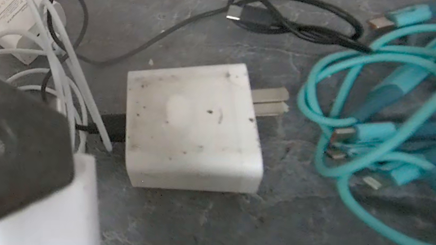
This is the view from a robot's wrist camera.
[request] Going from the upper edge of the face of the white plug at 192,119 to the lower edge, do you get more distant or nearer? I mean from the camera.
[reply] nearer
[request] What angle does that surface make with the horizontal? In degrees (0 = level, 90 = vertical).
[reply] 1°
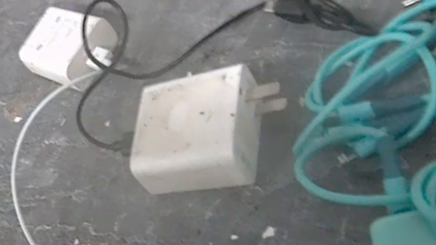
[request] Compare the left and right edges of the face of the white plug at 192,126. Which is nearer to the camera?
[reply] right
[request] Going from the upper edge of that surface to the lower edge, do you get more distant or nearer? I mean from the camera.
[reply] nearer
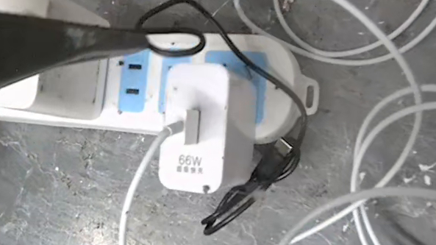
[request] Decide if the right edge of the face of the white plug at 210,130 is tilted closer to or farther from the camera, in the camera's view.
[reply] closer
